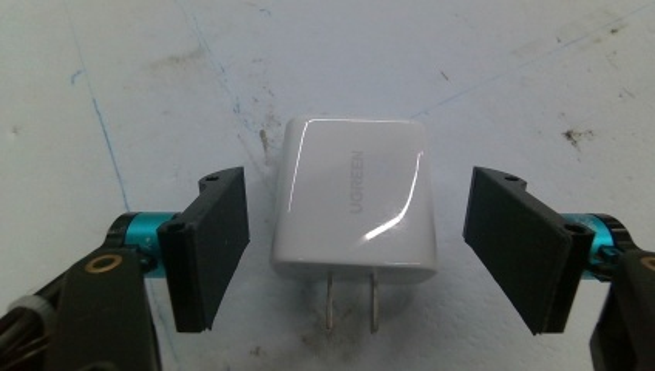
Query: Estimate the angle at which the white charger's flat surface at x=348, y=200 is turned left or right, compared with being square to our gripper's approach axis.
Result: 0°
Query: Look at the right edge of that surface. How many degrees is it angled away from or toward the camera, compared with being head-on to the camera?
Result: Away by 4°
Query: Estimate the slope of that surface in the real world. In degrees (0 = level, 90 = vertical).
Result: 1°
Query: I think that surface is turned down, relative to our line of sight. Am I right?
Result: No
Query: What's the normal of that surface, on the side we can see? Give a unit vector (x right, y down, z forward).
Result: x=0.00, y=-0.44, z=-0.90
